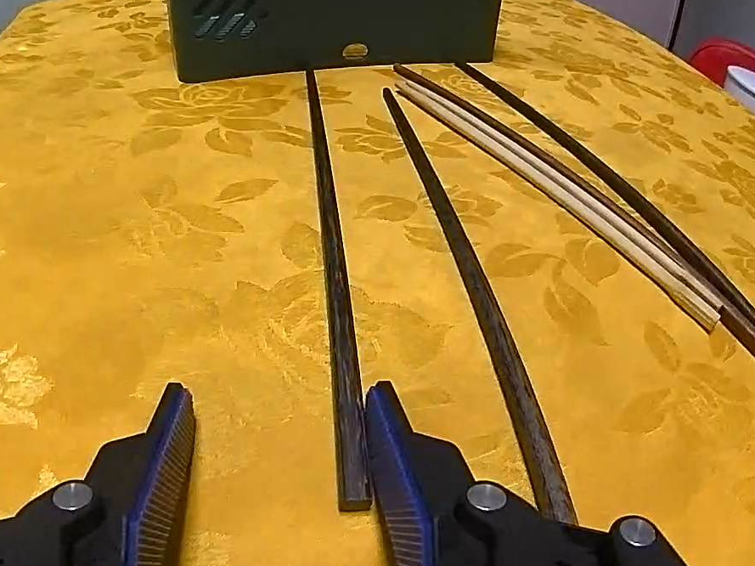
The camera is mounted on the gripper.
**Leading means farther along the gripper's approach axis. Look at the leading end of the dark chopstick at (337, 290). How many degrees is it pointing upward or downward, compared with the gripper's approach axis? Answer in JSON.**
{"direction": "up", "degrees": 27}

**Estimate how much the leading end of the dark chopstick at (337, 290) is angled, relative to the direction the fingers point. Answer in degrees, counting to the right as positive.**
1

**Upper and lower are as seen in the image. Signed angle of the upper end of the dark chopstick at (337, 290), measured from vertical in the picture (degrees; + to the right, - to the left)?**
-6

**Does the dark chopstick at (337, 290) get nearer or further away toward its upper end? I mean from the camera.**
further away

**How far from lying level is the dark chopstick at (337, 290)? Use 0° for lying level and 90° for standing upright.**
1°

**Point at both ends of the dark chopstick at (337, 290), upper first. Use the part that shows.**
(311, 70) and (356, 511)

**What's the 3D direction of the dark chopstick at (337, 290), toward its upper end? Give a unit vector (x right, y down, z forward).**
[-0.13, -0.69, 0.71]

